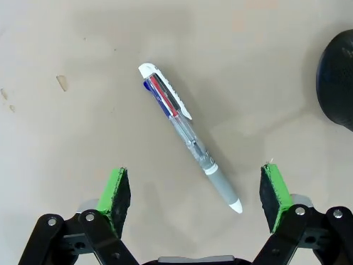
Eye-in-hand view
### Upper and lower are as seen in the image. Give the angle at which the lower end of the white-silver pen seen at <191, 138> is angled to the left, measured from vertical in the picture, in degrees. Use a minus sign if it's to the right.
-32

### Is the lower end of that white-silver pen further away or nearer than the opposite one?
further away

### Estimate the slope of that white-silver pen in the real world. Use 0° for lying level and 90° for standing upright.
1 degree

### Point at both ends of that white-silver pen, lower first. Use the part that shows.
<239, 214> and <144, 62>

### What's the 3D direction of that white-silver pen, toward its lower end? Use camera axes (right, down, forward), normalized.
x=0.52, y=0.80, z=0.29

